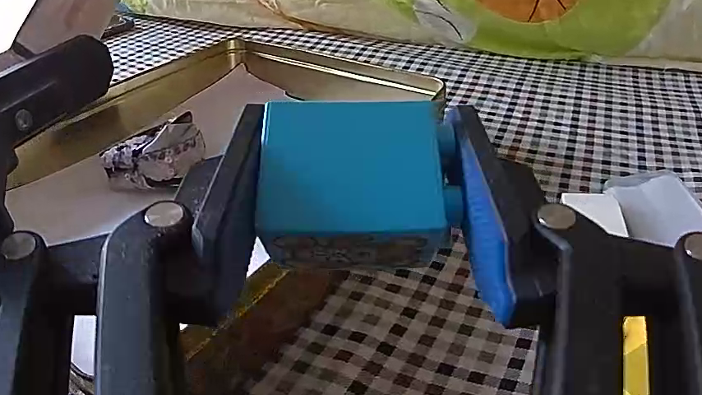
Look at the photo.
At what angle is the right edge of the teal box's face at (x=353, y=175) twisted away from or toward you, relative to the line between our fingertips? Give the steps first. Normal (right, down, forward): [-0.02, -0.40, -0.92]
Line between the fingertips: [1.00, 0.00, -0.01]
Result: toward by 1 degree
